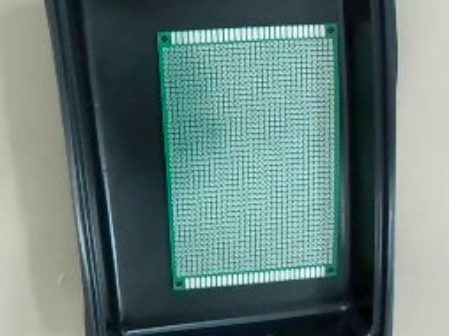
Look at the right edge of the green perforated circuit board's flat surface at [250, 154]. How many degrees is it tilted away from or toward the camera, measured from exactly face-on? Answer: 10 deg away from the camera
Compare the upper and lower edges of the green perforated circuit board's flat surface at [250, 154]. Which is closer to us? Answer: The upper edge
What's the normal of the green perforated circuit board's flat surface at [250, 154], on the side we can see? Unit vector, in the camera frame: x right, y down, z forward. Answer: x=0.13, y=0.25, z=-0.96
